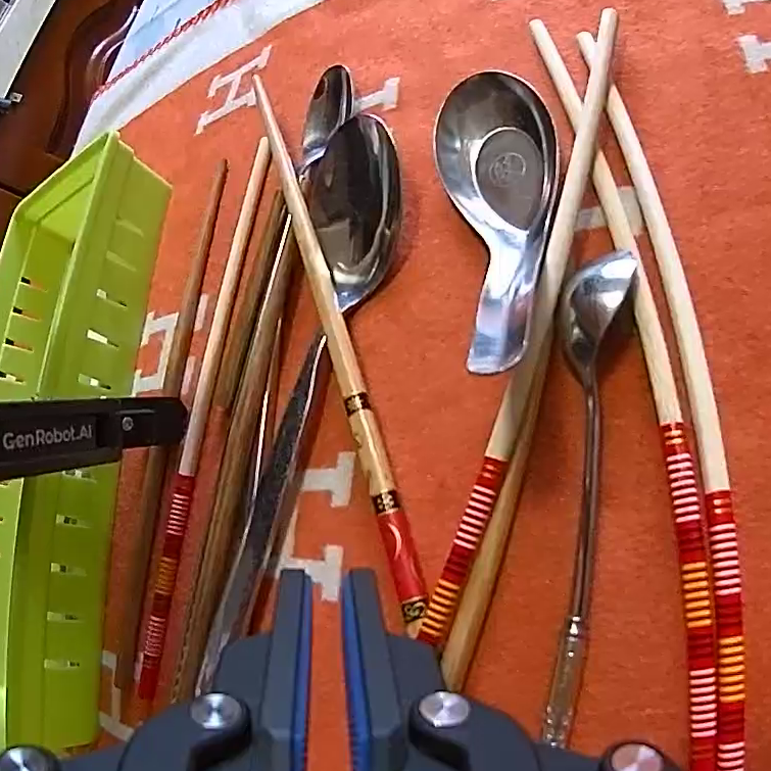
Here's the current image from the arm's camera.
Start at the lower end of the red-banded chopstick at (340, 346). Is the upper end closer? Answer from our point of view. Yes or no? No
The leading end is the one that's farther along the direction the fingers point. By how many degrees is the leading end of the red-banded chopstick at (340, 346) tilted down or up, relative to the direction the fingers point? 52 degrees up
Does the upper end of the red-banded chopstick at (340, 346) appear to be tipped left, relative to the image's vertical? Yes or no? Yes
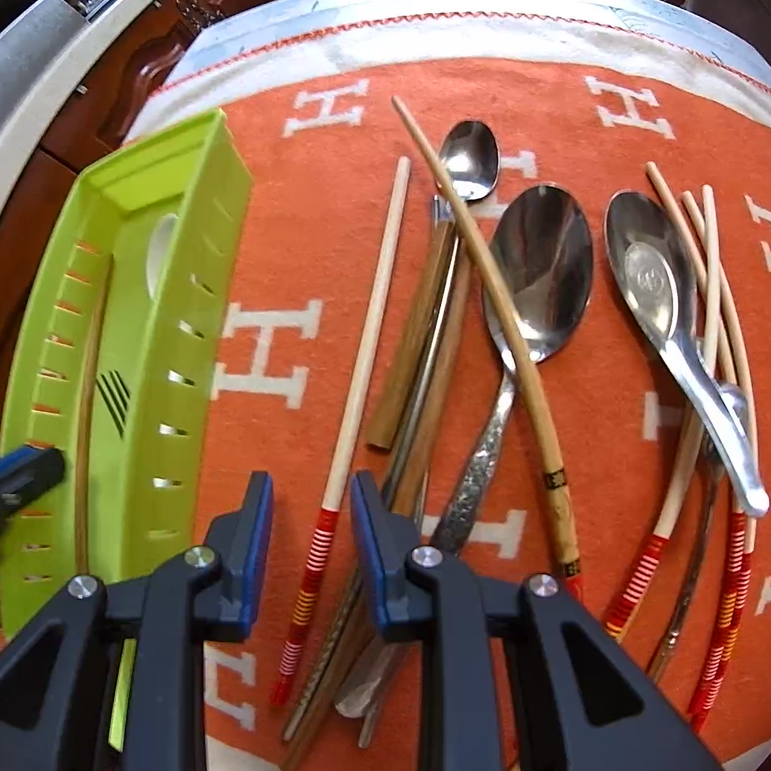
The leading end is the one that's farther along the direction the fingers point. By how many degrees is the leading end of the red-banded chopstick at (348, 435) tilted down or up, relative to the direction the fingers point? 67 degrees up
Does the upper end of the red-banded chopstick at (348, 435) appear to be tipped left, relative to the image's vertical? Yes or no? No
